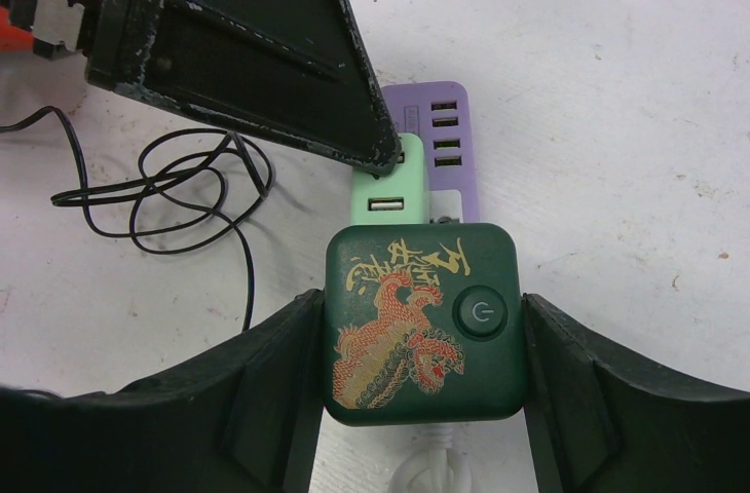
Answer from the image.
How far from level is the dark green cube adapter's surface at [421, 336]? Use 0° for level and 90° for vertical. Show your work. Normal (right, down, forward): (-0.10, -0.32, -0.94)
Up: (-0.17, -0.33, -0.93)
Result: 4°
